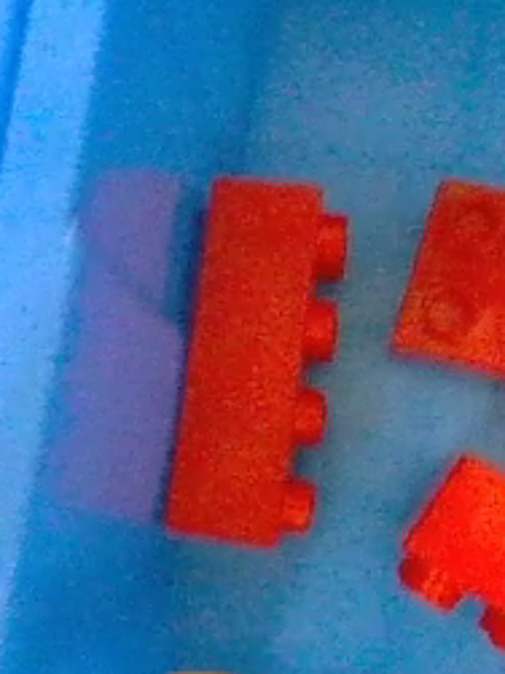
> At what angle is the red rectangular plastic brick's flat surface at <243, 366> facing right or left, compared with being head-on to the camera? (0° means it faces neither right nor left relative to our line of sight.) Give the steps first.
Normal (right, down, forward): [-0.03, -0.12, -0.99]
Result: 2° left
